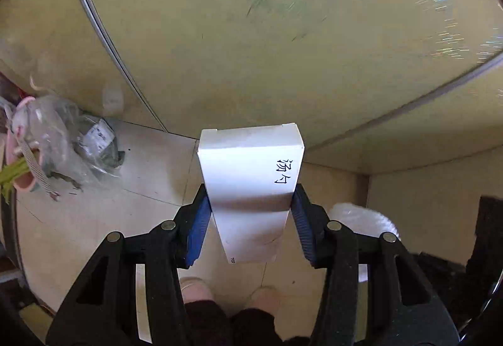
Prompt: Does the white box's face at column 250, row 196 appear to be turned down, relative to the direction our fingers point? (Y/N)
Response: Y

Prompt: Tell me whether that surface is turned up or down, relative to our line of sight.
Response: down

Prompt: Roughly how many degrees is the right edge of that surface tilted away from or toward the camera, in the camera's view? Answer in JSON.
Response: {"direction": "away", "degrees": 5}

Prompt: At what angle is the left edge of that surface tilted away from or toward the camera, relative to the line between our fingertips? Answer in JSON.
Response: {"direction": "toward", "degrees": 3}

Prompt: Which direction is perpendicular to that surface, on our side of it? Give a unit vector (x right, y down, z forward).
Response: [0.06, 0.68, -0.73]

